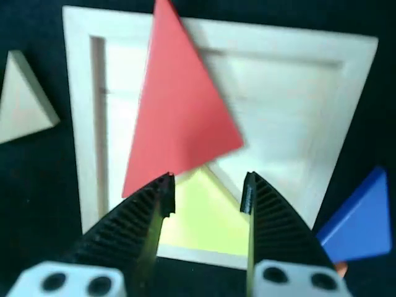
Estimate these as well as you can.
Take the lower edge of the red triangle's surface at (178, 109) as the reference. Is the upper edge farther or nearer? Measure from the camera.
Nearer
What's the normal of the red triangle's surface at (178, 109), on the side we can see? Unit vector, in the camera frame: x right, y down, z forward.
x=-0.05, y=0.45, z=-0.89
